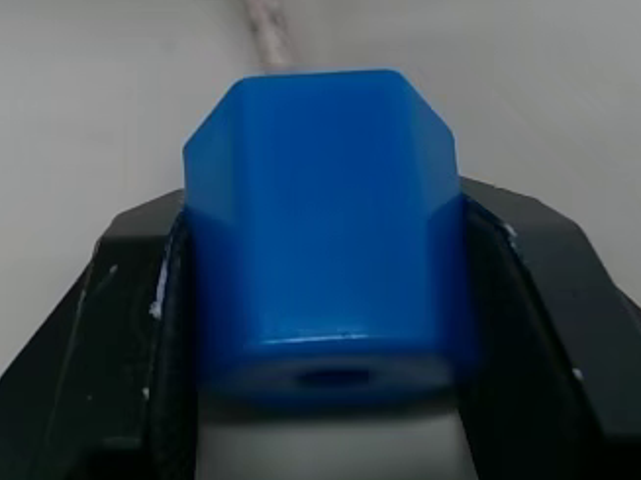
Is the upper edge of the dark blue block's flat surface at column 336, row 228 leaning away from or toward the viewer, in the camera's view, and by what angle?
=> Away from the viewer by 21 deg
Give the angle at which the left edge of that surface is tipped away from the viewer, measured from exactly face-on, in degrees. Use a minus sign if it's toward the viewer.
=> -5
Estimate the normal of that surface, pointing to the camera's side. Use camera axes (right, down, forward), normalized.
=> x=0.07, y=-0.34, z=-0.94
